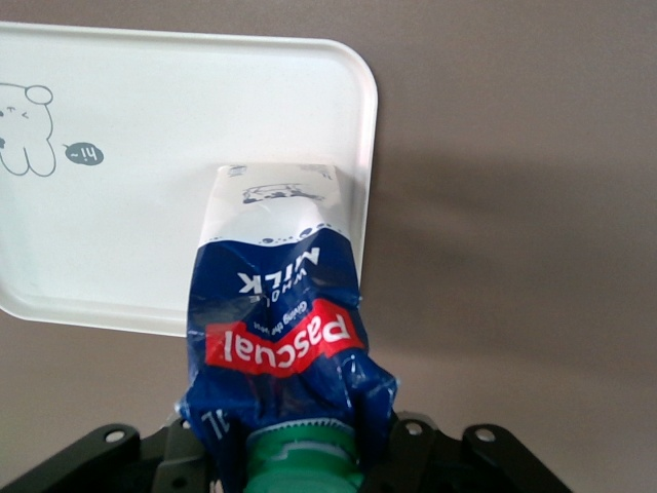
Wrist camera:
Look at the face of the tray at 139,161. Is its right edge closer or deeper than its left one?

closer

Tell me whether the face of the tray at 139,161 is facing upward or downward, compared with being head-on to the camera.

down

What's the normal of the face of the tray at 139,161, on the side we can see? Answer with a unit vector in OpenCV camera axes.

[-0.11, 0.40, -0.91]

